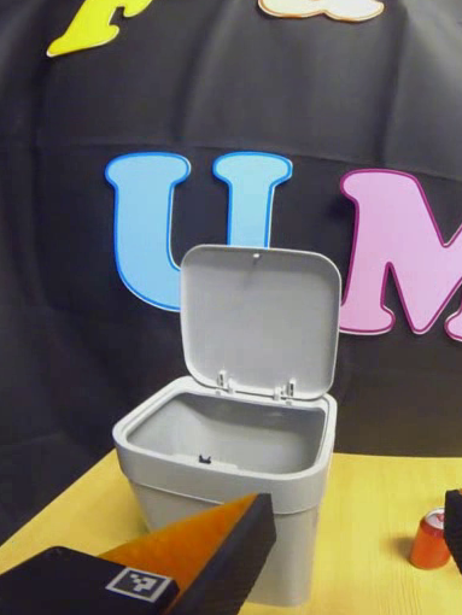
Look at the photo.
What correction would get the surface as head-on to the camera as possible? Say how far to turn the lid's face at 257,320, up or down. Turn it 17° up.
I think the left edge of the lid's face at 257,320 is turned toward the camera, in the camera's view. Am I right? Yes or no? No.
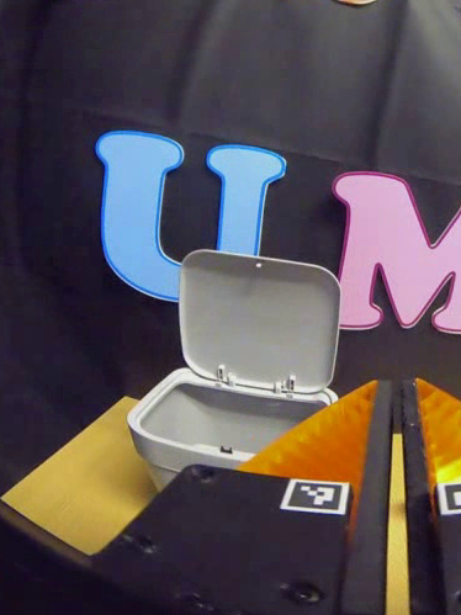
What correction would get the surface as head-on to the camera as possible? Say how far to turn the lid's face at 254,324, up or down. Turn it 23° up.
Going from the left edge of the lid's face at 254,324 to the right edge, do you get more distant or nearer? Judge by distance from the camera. Nearer.
